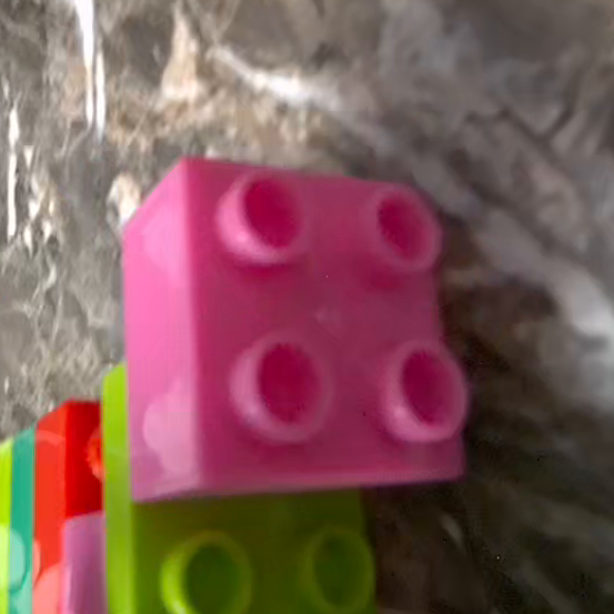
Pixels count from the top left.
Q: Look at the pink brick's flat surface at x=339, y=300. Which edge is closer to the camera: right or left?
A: Left.
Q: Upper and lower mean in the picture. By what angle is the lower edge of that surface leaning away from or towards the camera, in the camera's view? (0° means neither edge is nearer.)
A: 12 degrees towards.
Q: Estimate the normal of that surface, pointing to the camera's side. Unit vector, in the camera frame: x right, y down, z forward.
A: x=0.48, y=-0.17, z=-0.86
